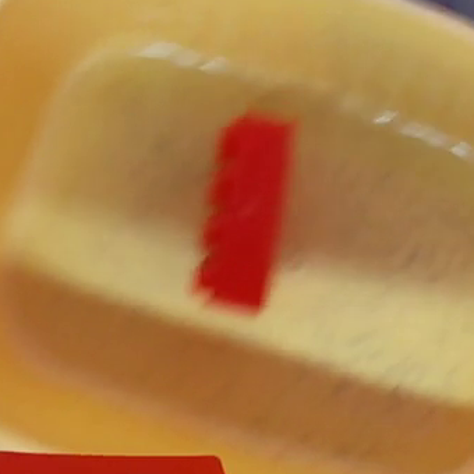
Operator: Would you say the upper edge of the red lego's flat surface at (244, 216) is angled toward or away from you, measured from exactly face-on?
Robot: Away from me
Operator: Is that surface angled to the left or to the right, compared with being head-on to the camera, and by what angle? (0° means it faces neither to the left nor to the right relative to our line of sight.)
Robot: 5° to the right
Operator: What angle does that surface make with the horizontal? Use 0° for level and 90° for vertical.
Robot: 2°
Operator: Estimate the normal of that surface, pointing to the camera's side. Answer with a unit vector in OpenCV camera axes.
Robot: (0.07, -0.11, -0.99)
